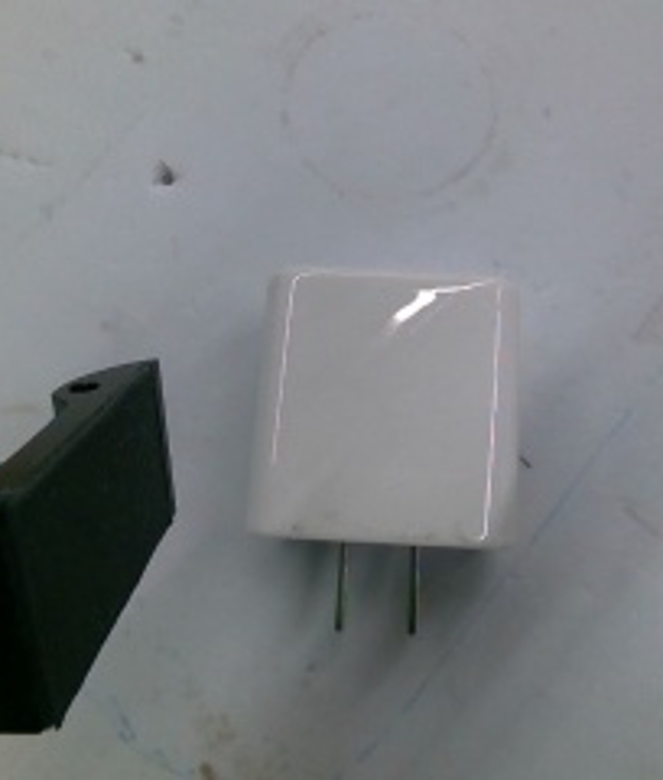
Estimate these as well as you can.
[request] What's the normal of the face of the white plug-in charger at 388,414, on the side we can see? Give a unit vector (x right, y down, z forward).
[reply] (-0.10, -0.22, -0.97)
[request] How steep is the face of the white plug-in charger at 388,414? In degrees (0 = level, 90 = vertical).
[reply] 1°
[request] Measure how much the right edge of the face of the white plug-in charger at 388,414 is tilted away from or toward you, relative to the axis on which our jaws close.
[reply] toward by 1°
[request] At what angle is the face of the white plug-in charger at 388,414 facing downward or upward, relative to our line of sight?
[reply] up by 11°
